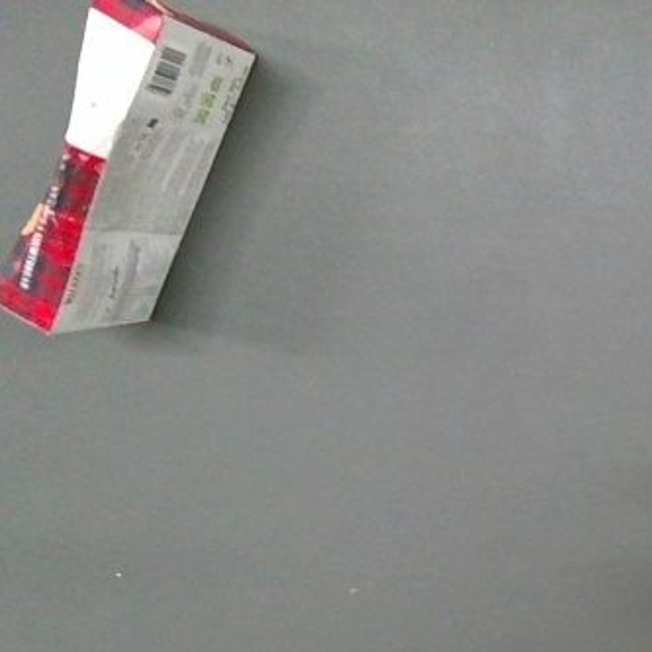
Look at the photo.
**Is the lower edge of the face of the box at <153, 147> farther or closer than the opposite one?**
farther

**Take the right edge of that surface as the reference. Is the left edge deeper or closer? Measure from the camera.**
closer

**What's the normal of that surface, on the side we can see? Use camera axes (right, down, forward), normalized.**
x=0.78, y=0.53, z=-0.32

